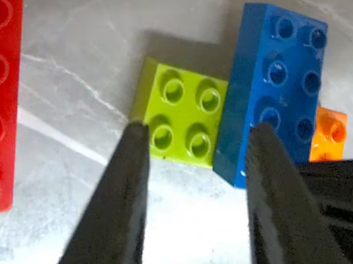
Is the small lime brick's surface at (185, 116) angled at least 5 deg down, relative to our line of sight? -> yes
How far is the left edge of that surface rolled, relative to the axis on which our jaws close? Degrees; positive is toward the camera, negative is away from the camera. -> 20
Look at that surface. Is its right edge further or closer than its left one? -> further
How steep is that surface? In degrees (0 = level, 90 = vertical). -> 2 deg
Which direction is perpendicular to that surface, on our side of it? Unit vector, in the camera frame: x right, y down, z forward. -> (0.31, 0.26, -0.91)
